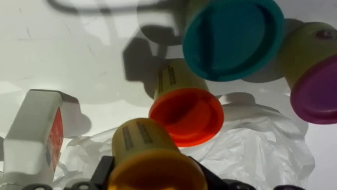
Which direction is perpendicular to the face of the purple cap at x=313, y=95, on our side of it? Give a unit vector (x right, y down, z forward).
x=0.15, y=0.56, z=-0.81
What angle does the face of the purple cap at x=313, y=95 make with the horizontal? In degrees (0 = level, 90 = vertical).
6 degrees
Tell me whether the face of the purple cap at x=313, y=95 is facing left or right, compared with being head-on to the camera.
right
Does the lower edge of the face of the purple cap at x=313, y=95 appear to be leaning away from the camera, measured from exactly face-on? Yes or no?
yes
